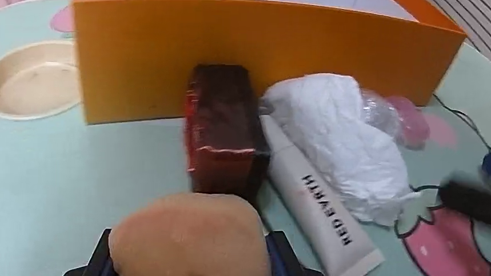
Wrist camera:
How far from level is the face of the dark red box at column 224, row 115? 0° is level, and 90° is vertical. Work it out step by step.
Normal (right, down, forward): (0.16, -0.69, -0.70)
Up: (0.22, -0.69, -0.69)
Result: 3 deg

